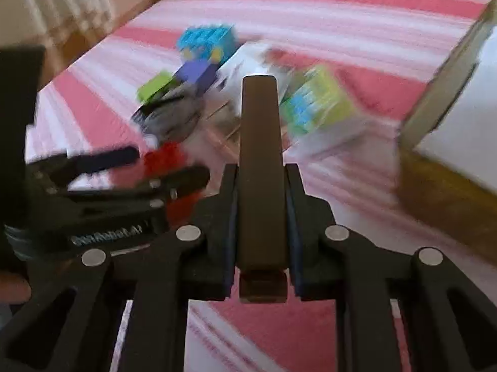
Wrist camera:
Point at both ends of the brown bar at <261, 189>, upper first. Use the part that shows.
<262, 75> and <260, 303>
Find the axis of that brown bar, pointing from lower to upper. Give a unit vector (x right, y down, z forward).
[0.03, -0.87, 0.50]
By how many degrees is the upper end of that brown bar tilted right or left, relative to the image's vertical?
right by 1°
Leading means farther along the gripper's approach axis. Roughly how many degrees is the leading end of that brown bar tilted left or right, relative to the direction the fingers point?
right by 1°
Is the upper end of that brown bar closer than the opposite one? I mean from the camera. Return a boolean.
false
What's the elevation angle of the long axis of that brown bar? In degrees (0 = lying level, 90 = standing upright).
6°
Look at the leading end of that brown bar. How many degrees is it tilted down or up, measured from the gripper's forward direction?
up by 28°
